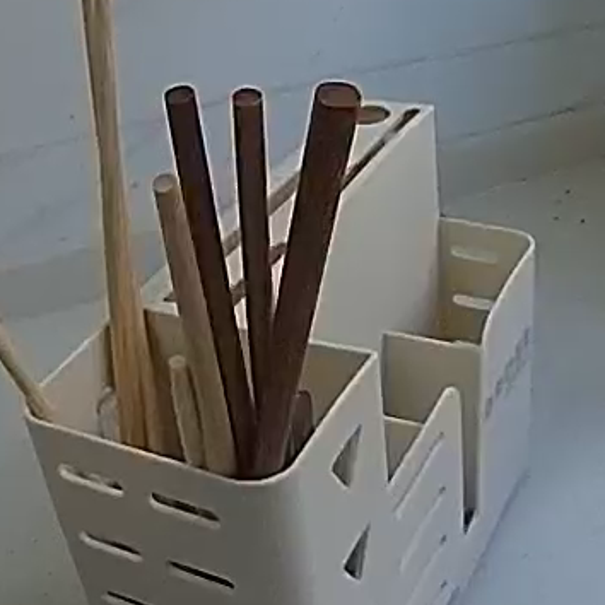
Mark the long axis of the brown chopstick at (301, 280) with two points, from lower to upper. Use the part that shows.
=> (264, 479) and (340, 81)
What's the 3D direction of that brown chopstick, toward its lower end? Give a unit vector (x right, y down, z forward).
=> (-0.14, 0.70, 0.70)
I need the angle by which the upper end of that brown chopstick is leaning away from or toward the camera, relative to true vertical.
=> 13° toward the camera
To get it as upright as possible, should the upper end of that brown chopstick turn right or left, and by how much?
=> turn it 13° left
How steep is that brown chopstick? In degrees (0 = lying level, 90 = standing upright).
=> 72°
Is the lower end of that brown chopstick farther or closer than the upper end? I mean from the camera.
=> farther
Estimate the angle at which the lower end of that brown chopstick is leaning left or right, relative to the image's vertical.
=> 11° left
